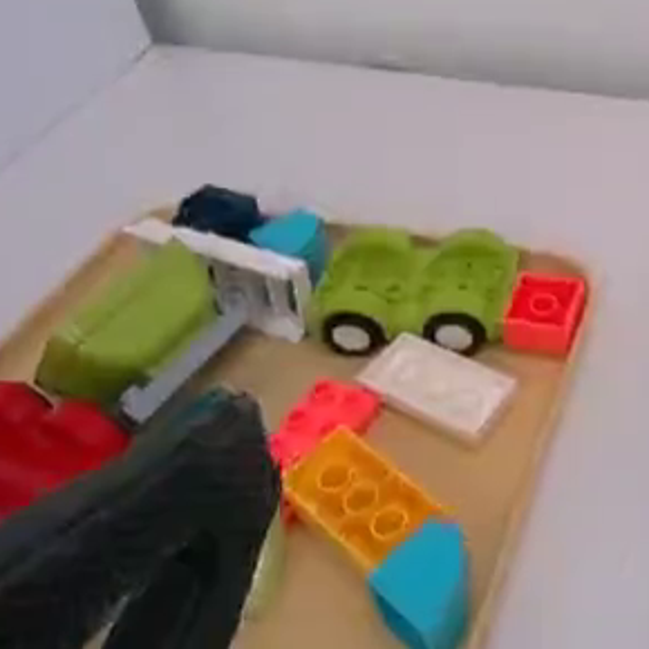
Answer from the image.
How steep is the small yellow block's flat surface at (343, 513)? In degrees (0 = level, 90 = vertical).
1 degree.
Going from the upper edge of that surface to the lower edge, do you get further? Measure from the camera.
Nope.
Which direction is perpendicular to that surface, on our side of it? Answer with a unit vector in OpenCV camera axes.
x=-0.24, y=-0.68, z=-0.69
